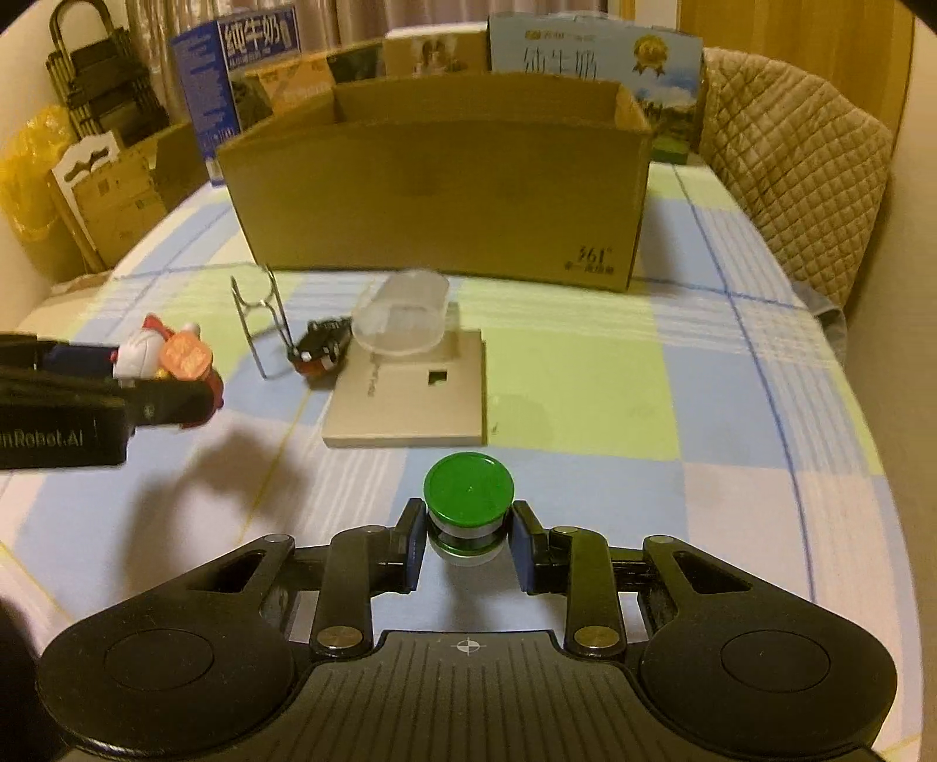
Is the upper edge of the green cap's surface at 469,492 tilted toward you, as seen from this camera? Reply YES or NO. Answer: NO
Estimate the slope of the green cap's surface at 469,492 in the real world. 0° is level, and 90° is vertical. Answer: 5 deg.
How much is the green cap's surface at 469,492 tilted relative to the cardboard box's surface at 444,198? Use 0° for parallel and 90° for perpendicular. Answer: 83 deg.
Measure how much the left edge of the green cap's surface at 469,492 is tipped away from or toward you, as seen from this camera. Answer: Away from me by 1 deg.
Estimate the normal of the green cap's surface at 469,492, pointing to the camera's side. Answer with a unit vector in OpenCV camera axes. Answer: x=-0.02, y=-0.73, z=-0.68
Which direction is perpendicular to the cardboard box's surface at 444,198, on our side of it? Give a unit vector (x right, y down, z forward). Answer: x=-0.22, y=0.75, z=-0.63
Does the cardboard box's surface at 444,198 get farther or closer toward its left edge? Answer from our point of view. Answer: Farther.
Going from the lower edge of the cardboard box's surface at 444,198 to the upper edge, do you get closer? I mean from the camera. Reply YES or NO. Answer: YES
